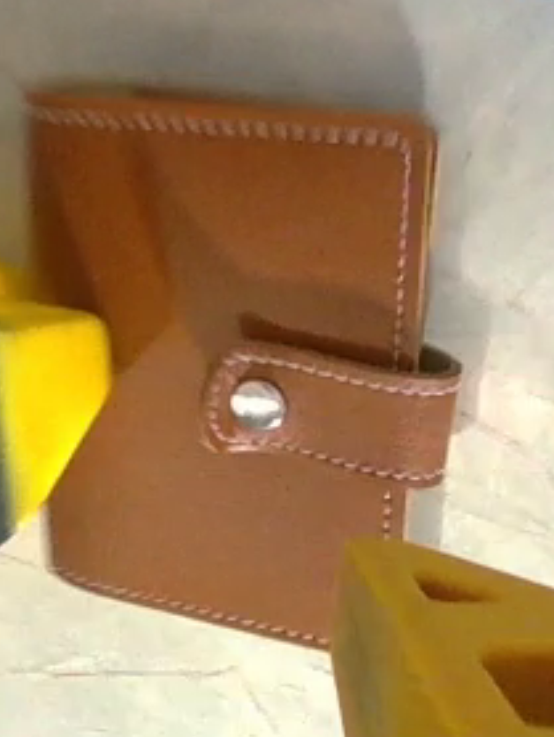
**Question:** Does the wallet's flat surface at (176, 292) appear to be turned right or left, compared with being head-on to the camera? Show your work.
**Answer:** Normal (right, down, forward): [-0.33, 0.38, -0.87]
Result: left

